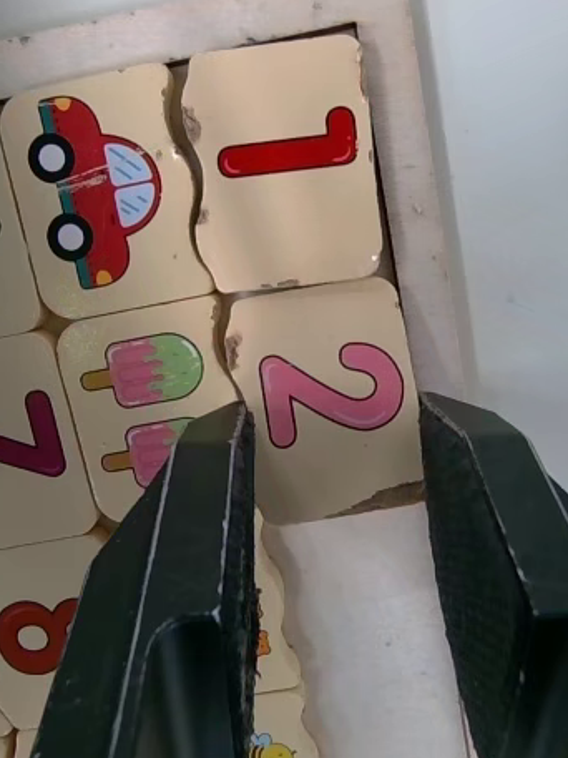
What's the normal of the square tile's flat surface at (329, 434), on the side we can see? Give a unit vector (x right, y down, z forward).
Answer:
x=-0.03, y=0.17, z=-0.98
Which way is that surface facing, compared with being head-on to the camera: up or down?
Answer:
down
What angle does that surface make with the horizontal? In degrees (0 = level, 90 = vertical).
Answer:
3 degrees
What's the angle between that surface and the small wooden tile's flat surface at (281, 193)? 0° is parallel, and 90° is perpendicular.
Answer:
1 degree
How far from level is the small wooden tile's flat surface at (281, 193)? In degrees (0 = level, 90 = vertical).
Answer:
3 degrees
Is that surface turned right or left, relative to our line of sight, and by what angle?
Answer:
1 degree left
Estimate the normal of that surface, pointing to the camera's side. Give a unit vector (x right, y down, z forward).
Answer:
x=-0.01, y=0.17, z=-0.99
